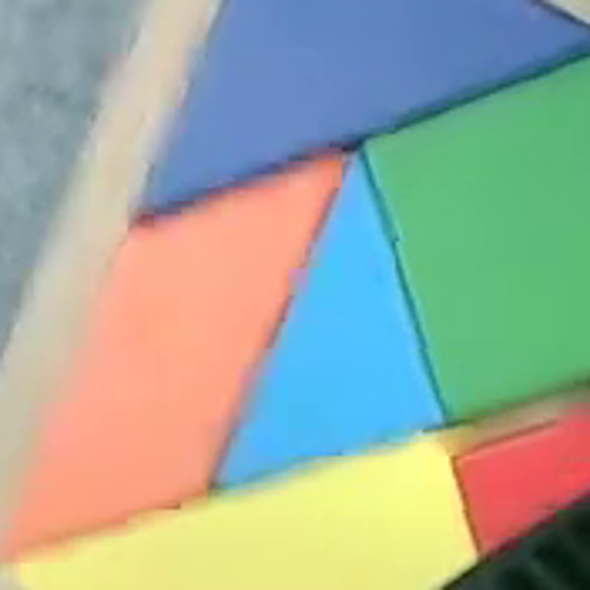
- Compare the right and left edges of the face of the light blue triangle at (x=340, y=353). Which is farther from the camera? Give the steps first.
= Normal (right, down, forward): x=-0.57, y=0.10, z=-0.81
Result: left
